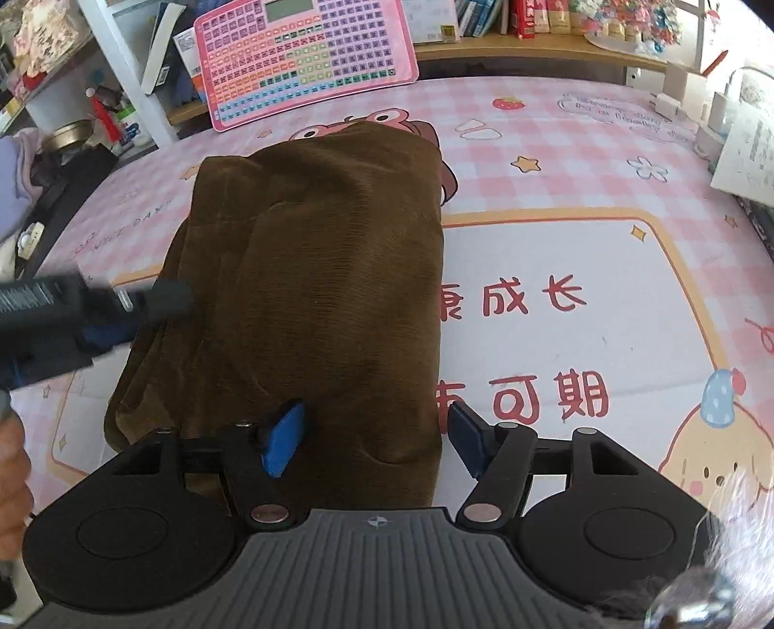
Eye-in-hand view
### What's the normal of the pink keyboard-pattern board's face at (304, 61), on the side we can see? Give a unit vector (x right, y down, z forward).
(-0.06, 0.48, -0.88)

